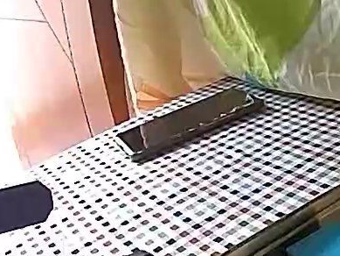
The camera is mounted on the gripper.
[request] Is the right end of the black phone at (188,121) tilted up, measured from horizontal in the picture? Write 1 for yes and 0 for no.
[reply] 1
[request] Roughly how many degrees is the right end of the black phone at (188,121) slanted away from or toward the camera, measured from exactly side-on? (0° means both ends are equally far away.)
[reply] 19° away.
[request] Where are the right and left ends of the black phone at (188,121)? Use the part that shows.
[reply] (258,92) and (120,151)
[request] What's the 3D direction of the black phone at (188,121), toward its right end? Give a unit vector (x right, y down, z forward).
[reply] (0.89, -0.36, 0.29)
